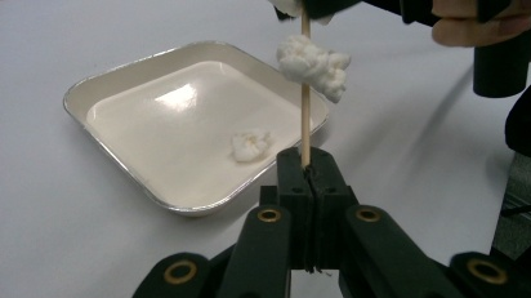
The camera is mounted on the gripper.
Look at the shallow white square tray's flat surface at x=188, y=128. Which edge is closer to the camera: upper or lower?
lower
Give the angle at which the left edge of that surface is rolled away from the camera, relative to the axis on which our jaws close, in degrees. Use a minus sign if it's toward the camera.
-7
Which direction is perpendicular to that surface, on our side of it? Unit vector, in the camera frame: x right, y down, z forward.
[0.11, -0.69, -0.72]
